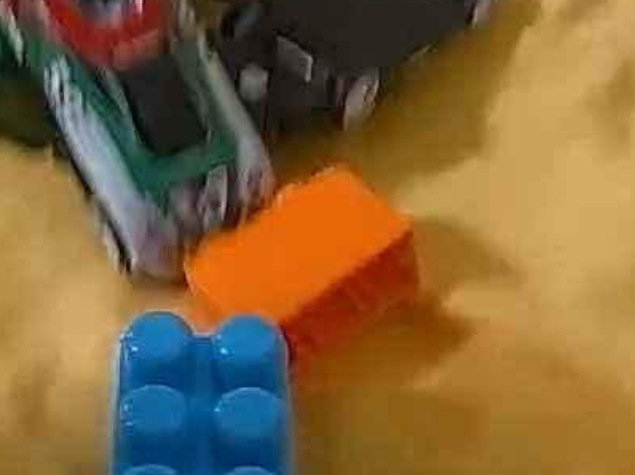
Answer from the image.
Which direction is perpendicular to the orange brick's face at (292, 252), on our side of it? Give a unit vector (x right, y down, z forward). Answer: [-0.13, -0.58, -0.81]
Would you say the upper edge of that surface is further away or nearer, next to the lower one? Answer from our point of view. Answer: Further away.
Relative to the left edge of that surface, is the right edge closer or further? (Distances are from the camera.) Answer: Closer.
